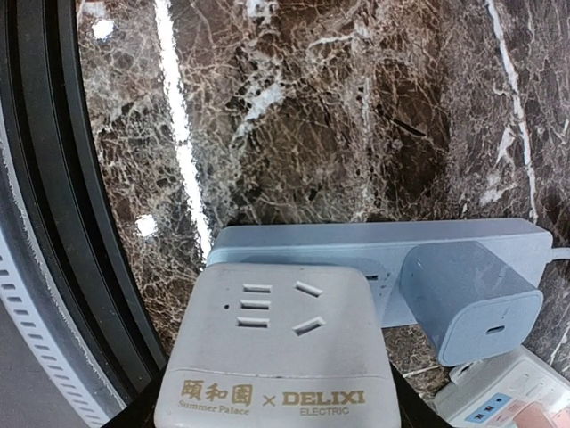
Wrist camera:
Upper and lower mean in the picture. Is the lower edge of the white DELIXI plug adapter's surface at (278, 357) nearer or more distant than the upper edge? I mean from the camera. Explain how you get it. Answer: Normal (right, down, forward): x=0.03, y=-0.85, z=-0.52
Result: Nearer
